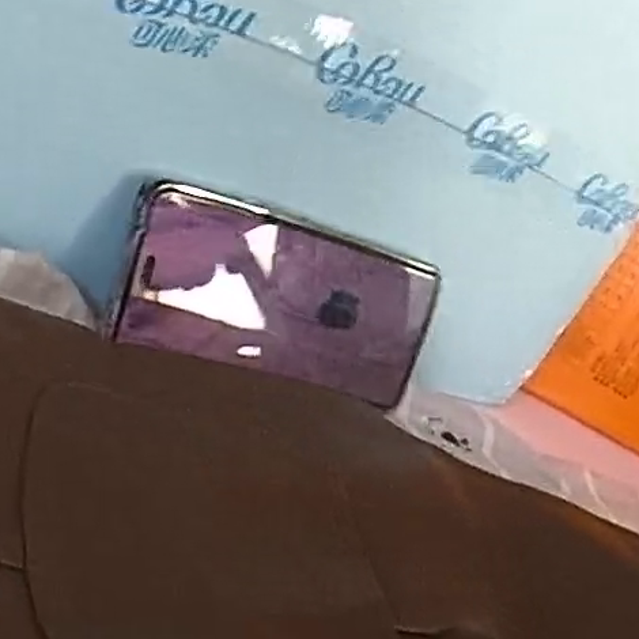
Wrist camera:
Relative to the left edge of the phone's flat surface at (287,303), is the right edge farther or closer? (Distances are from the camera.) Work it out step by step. Normal (right, down, forward): (0.60, 0.25, -0.75)
Result: Farther.
